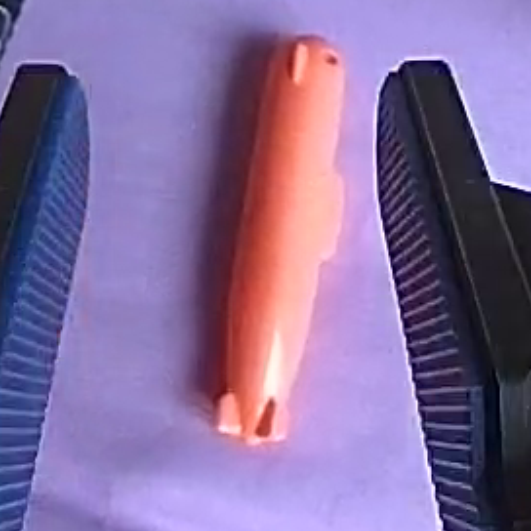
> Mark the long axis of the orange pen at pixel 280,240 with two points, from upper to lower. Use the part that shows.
312,35 and 247,443
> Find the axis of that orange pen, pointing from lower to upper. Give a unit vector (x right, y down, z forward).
[0.15, -0.97, 0.18]
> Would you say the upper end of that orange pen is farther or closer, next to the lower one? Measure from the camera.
Farther.
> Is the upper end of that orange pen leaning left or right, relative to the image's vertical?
Right.
